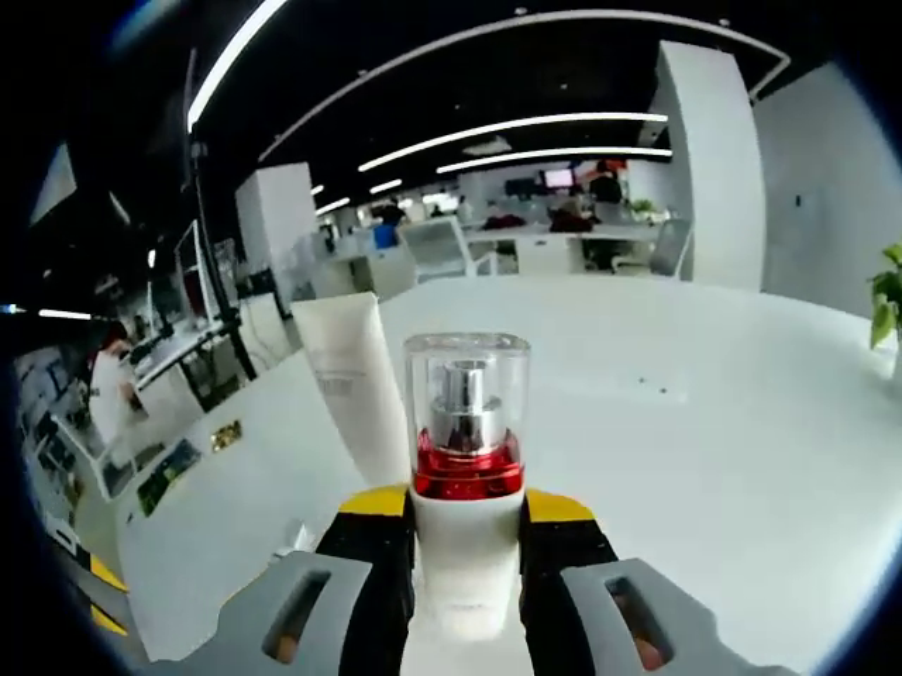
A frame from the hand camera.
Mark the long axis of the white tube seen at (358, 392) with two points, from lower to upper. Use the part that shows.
(394, 489) and (331, 292)
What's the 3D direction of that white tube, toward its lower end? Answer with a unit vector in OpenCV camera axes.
[0.16, 0.95, 0.28]
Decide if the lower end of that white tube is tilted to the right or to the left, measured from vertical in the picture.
Right.
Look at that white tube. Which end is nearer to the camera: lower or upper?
Upper.
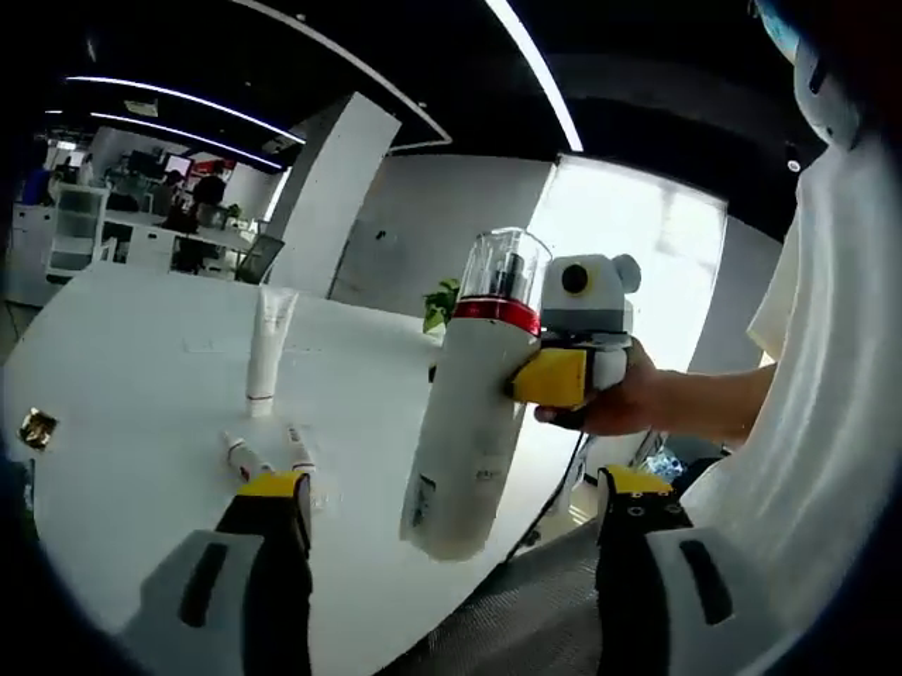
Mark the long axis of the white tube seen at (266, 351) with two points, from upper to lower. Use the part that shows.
(280, 287) and (258, 417)
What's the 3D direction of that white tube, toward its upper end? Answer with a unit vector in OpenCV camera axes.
[0.34, -0.93, -0.14]
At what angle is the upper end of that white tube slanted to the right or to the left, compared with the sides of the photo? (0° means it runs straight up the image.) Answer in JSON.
{"direction": "right", "degrees": 10}
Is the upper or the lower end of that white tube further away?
Lower.
